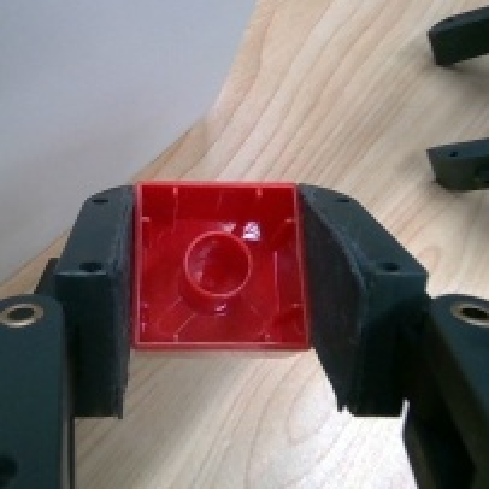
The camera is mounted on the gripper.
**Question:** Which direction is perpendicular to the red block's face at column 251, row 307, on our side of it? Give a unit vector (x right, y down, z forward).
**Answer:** (0.17, -0.37, -0.91)

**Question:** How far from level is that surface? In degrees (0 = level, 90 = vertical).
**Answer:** 7°

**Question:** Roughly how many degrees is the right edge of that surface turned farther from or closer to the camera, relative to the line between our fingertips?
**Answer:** 2° farther from the camera

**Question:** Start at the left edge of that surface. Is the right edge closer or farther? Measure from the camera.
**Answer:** farther

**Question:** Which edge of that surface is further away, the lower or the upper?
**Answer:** the upper edge

